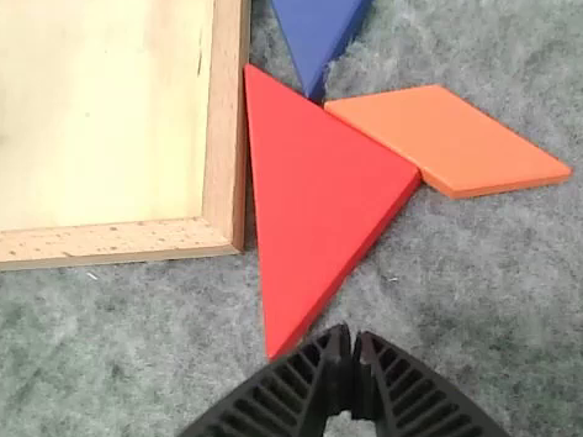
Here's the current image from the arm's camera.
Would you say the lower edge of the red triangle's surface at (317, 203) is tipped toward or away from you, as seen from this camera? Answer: toward
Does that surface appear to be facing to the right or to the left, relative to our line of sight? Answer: left
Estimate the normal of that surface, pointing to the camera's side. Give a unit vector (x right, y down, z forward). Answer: x=-0.22, y=-0.36, z=-0.91
